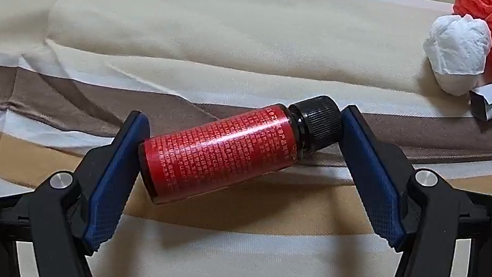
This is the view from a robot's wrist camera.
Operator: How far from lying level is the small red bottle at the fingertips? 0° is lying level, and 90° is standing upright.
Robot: 3 deg.
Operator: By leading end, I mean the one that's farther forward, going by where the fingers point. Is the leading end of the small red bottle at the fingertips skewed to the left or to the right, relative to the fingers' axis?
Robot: Right.
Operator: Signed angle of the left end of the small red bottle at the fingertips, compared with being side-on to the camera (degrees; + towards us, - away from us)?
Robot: 12
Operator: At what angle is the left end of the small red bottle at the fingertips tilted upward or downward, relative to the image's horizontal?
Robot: 18 deg down.
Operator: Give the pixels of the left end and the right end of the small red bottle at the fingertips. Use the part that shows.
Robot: (141, 176) and (340, 112)
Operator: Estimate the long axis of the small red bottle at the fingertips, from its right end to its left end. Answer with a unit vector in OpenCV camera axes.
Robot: [-0.93, 0.31, -0.21]
